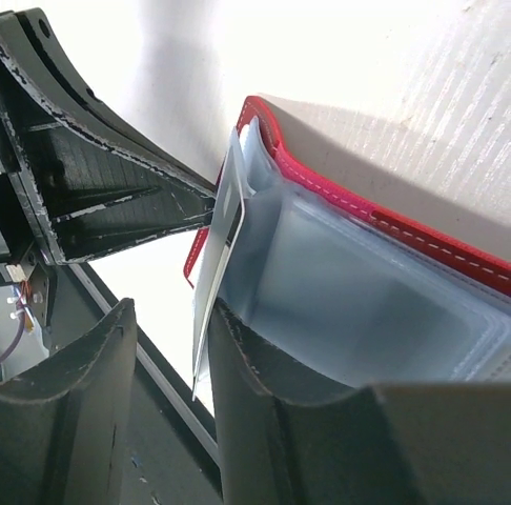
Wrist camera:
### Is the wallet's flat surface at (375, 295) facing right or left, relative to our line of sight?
left

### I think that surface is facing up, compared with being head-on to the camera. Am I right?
no

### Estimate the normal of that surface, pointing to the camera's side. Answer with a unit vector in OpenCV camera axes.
x=-0.58, y=0.16, z=-0.80

